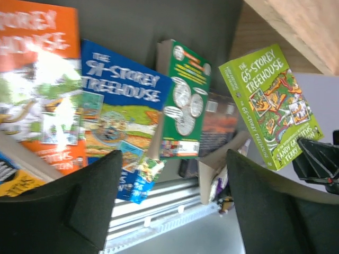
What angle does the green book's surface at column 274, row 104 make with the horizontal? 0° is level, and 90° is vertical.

33°.

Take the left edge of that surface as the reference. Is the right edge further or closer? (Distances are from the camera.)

Further.

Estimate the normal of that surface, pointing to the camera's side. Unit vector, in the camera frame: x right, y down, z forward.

x=0.33, y=-0.17, z=-0.93

